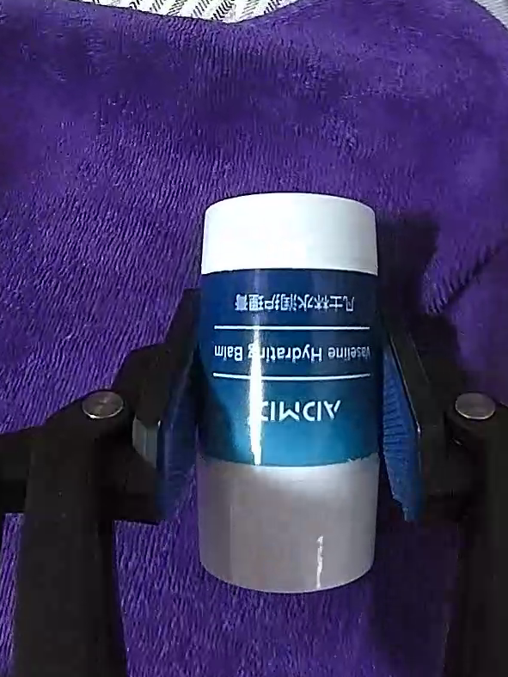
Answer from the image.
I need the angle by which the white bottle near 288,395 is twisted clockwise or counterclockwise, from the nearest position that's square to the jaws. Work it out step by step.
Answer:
Ends: upper 293,194; lower 282,592
Axis, lower to upper (right, down, forward): [0.04, -1.00, 0.04]
Fingers: [0.06, -0.55, 0.84]
Result: clockwise by 2 degrees
